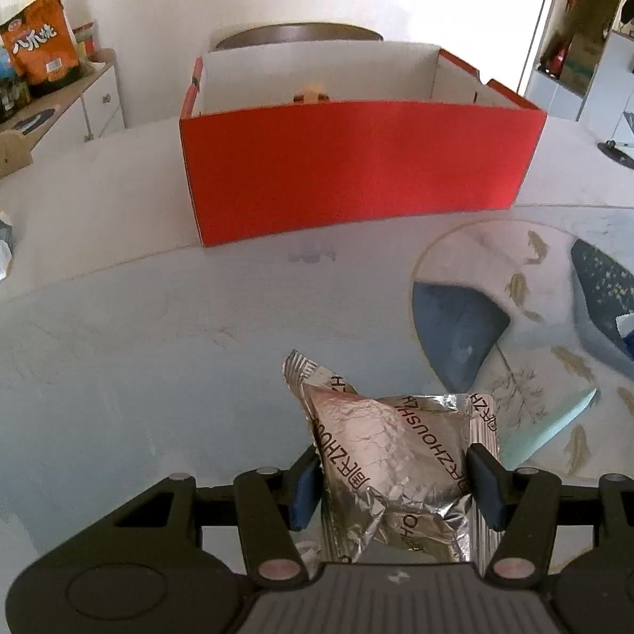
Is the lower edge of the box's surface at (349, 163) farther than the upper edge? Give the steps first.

Normal (right, down, forward): (0.23, 0.78, -0.58)
Result: Yes.

